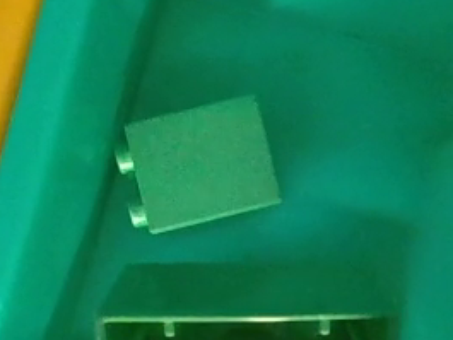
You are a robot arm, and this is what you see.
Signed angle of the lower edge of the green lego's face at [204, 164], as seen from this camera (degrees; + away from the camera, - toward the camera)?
-7

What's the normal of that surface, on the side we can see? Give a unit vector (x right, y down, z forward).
x=0.01, y=-0.11, z=-0.99

